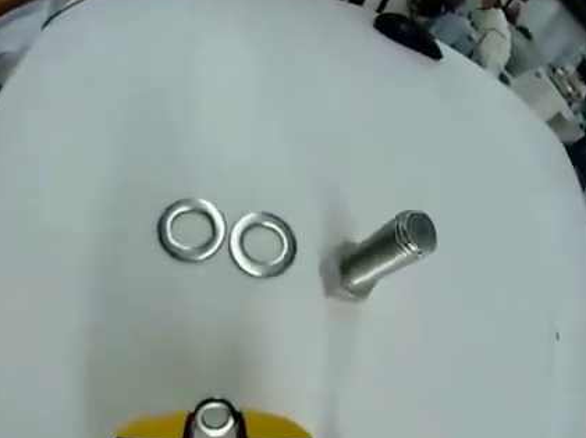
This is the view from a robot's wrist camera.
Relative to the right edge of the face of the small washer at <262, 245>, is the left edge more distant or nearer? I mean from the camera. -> nearer
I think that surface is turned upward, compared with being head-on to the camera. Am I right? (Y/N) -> Y
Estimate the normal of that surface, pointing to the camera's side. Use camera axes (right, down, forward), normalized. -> [0.29, -0.41, -0.86]
